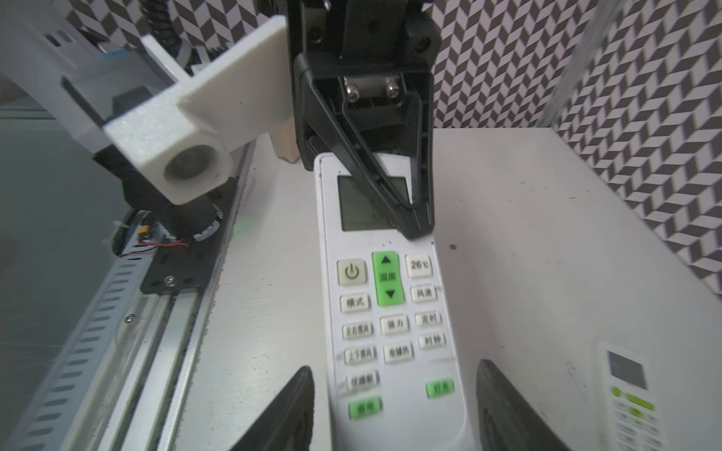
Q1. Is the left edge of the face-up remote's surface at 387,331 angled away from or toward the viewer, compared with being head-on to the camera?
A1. toward

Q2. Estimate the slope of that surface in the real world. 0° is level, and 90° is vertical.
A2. 20°

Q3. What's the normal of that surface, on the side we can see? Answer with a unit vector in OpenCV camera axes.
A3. x=0.12, y=-0.39, z=-0.91

